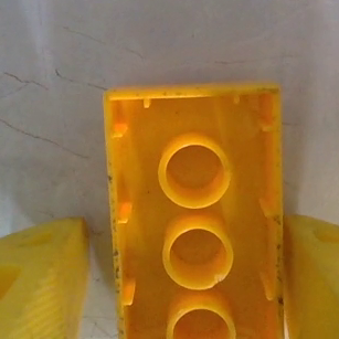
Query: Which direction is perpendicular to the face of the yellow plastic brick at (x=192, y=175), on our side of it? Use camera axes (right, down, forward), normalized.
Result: [-0.03, 0.29, -0.96]
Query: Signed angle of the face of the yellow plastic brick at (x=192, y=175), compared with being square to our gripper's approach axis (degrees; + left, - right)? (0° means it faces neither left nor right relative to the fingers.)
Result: 1
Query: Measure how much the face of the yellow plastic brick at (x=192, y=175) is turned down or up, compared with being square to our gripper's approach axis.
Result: 21 deg up
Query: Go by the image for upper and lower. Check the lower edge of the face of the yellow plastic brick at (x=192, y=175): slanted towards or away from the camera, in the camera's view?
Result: Away
